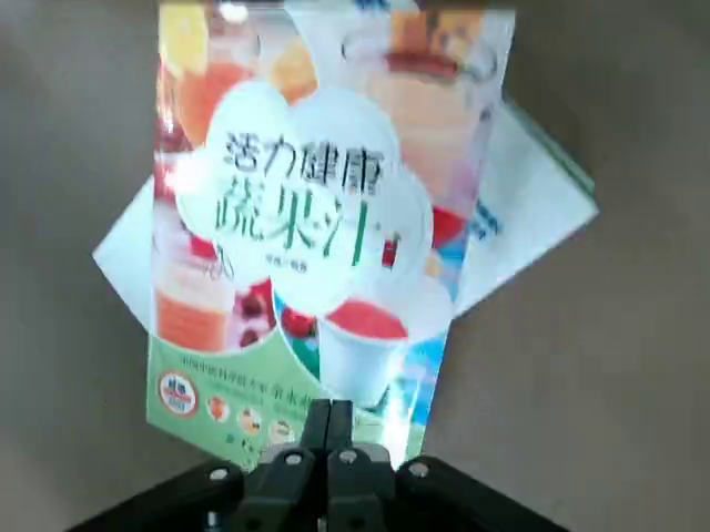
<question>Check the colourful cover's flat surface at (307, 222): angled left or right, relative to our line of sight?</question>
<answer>left</answer>
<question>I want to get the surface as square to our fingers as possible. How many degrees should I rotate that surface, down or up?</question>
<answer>turn it 5° up</answer>
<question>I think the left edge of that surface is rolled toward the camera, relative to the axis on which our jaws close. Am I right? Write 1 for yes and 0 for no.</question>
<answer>0</answer>
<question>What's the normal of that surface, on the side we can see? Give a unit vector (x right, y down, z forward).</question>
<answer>[-0.33, 0.19, -0.92]</answer>
